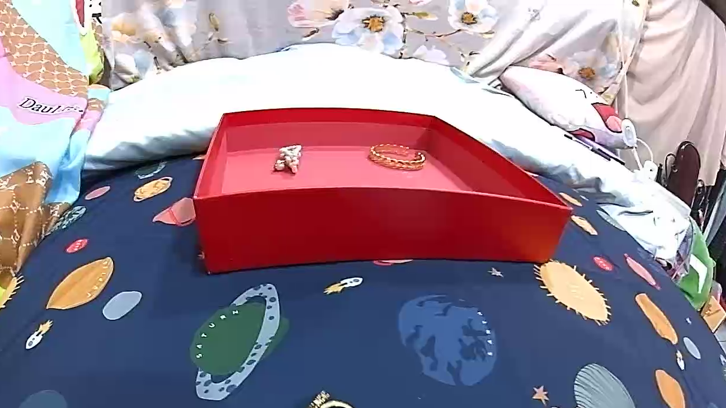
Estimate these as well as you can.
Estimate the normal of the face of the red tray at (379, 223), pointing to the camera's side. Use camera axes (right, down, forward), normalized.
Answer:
[0.25, 0.45, -0.86]
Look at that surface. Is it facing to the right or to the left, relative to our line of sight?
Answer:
right
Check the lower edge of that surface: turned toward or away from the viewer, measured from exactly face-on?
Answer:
away
